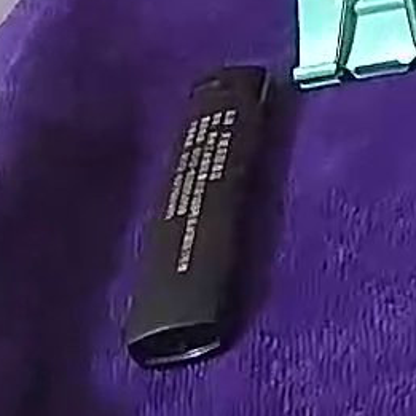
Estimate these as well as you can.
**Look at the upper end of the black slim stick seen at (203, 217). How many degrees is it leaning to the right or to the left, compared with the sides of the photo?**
To the right by 12°

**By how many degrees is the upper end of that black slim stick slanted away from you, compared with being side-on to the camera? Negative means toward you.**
47

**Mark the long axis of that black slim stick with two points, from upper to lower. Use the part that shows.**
(243, 63) and (174, 373)

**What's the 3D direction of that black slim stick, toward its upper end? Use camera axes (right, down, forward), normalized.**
[0.13, -0.68, 0.72]

